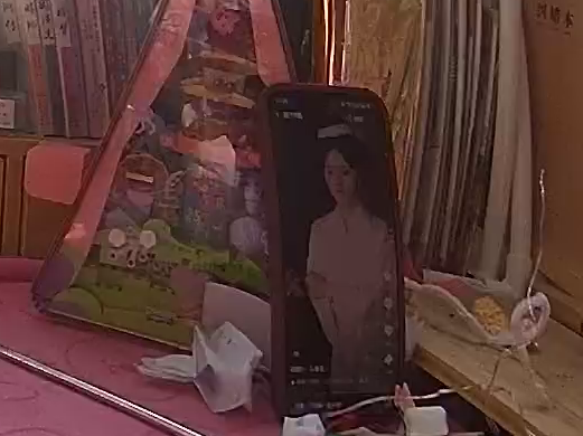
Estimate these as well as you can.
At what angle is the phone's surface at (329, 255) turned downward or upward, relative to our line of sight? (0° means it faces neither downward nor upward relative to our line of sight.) 3 degrees up
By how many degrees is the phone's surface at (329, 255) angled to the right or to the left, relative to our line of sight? 26 degrees right
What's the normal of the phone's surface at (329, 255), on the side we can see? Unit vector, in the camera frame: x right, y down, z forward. (0.40, -0.10, -0.91)
